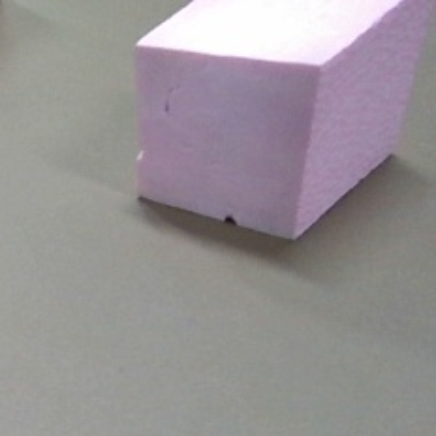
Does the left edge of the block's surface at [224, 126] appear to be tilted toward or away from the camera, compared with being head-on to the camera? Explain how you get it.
Normal (right, down, forward): [-0.53, 0.44, -0.73]
Result: Away.

